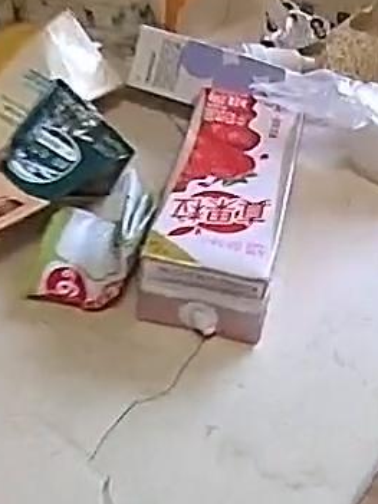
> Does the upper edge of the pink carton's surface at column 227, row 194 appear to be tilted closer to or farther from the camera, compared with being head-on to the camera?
farther
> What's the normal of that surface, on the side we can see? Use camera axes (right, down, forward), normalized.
[0.07, -0.75, -0.66]
